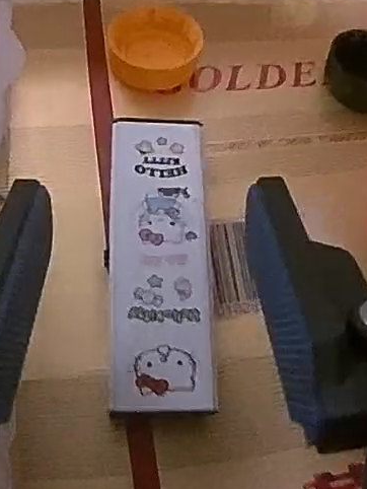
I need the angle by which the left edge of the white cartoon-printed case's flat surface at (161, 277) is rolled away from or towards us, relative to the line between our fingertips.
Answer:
6 degrees towards us
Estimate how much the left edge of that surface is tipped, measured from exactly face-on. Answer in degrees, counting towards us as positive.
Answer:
8
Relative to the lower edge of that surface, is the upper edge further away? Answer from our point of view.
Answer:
yes
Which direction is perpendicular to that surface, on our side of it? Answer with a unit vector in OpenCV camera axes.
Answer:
(0.16, -0.33, -0.93)
